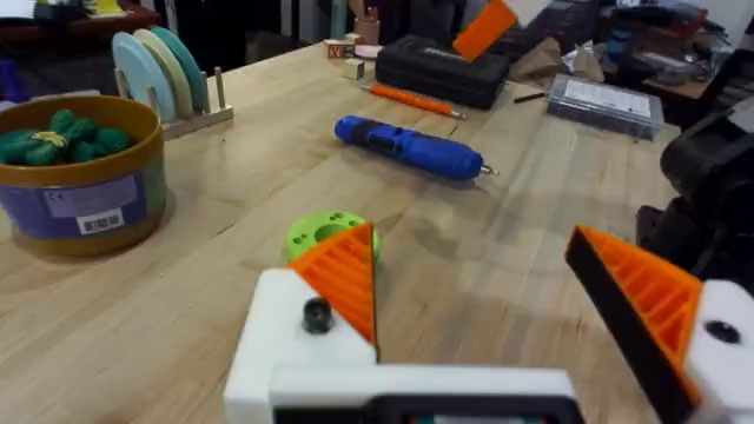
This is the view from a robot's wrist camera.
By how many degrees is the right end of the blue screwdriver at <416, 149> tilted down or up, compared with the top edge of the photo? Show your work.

Ends: right <498, 174>; left <335, 124>
Result: down by 17°

